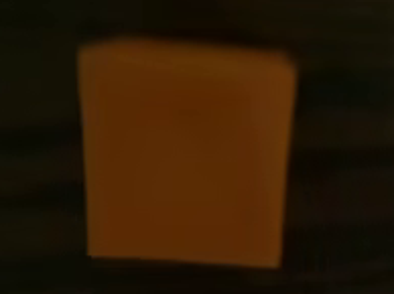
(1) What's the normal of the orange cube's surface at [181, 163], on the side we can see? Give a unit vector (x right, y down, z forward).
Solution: (-0.08, 0.14, -0.99)
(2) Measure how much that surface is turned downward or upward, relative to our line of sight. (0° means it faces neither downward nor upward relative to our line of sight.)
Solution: Downward by 10 degrees
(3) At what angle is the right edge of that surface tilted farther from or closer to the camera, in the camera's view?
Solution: Closer to the camera by 6 degrees
